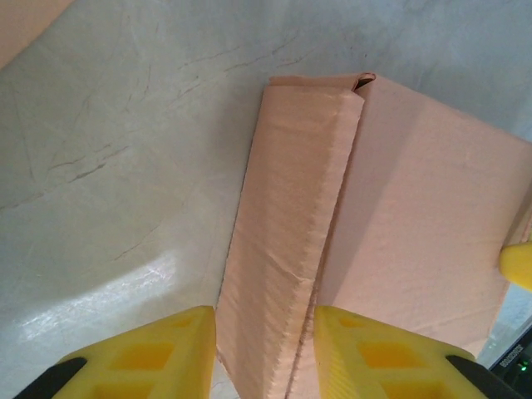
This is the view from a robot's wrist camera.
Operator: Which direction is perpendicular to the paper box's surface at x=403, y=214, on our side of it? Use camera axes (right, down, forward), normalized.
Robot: (0.53, 0.25, -0.81)
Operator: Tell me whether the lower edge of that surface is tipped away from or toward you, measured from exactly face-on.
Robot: Away.
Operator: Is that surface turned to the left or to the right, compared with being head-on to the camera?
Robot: Right.
